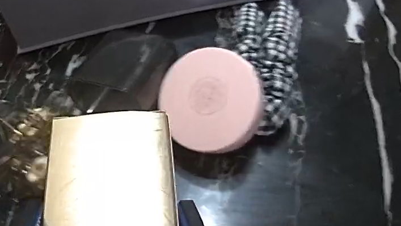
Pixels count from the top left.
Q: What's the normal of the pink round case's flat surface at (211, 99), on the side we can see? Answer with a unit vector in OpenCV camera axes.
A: x=-0.31, y=-0.25, z=-0.92
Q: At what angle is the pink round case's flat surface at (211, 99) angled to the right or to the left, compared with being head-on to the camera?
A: To the left by 17°
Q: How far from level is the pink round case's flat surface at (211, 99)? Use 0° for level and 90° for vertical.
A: 27°
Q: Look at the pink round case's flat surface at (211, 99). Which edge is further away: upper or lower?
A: The upper edge
